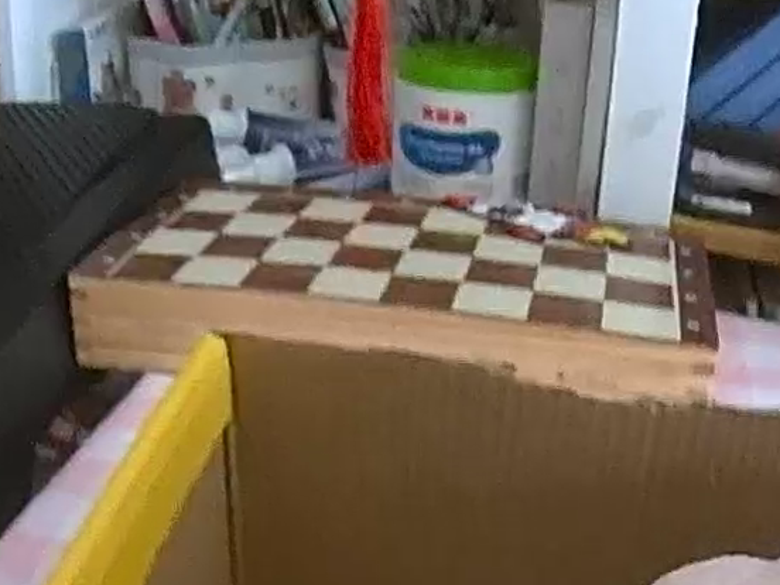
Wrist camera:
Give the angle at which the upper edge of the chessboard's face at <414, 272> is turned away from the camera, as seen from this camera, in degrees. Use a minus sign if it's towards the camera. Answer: 66
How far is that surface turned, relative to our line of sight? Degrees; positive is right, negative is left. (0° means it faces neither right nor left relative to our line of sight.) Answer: 5
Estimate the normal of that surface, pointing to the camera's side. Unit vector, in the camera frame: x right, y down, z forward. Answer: [0.02, -0.91, -0.42]
